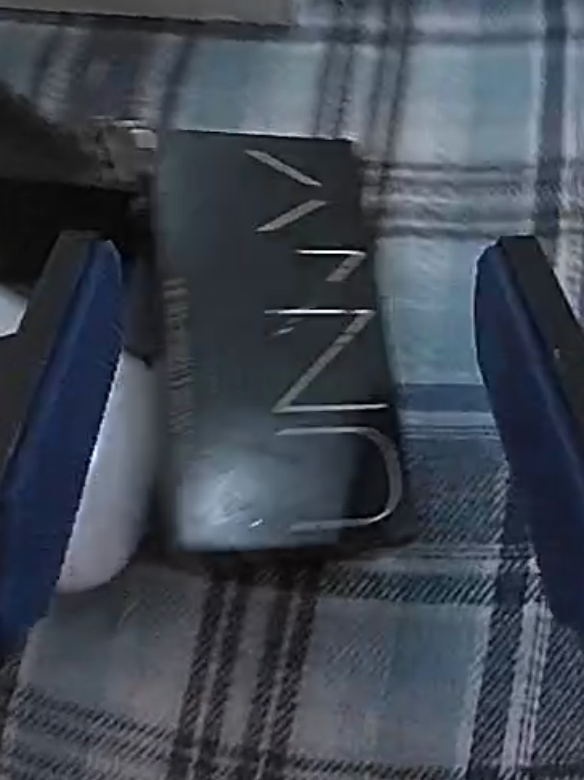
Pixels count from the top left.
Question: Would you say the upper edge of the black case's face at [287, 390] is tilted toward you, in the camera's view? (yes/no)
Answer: no

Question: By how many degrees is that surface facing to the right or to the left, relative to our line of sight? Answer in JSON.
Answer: {"direction": "right", "degrees": 11}

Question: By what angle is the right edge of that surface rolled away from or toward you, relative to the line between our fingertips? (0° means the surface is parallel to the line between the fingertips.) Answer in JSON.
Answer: {"direction": "away", "degrees": 10}

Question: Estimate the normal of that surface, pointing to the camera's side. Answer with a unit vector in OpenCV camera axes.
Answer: (0.18, -0.32, -0.93)

